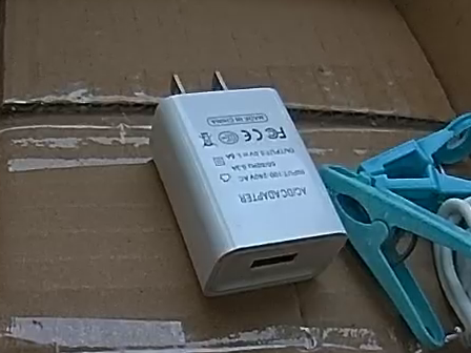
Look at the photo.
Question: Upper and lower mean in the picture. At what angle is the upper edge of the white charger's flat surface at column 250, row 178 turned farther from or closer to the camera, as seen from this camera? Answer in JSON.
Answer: {"direction": "farther", "degrees": 38}

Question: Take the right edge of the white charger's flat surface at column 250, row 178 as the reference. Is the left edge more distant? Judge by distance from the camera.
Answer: No

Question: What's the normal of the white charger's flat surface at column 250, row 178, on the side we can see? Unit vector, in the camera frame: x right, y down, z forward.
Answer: (0.27, -0.60, -0.76)

